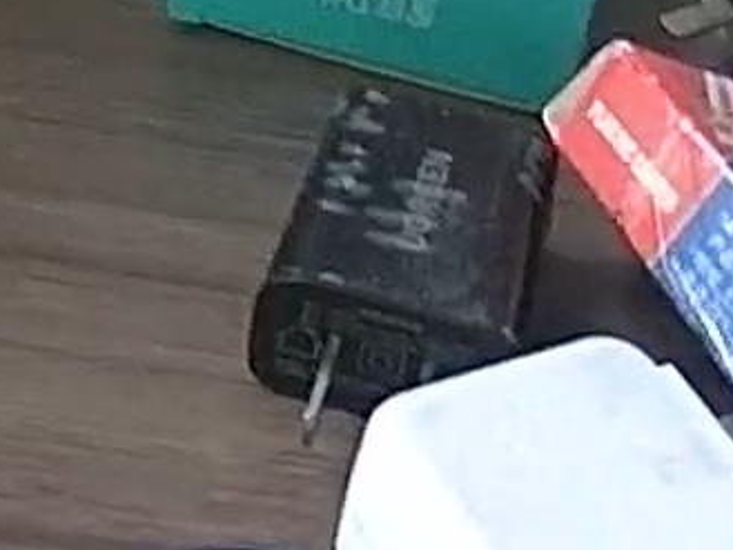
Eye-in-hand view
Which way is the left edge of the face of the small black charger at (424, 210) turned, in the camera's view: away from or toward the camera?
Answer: Toward the camera
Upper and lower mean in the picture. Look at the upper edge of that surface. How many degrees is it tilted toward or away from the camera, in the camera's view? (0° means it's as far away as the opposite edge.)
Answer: 50° away from the camera
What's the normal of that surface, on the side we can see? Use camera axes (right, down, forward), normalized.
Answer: (0.16, -0.73, -0.67)
